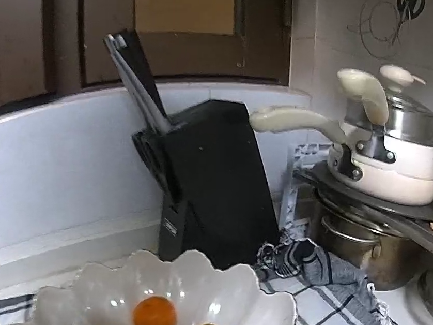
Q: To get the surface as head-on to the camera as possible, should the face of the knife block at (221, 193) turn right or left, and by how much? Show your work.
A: Normal (right, down, forward): x=0.44, y=0.23, z=-0.87
Result: turn it left by 28 degrees
